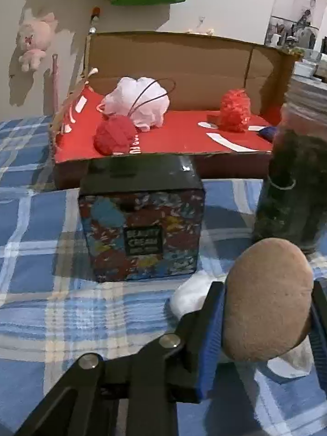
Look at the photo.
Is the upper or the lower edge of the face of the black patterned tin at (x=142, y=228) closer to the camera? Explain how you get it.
Normal (right, down, forward): x=0.12, y=0.61, z=-0.79
Result: Upper
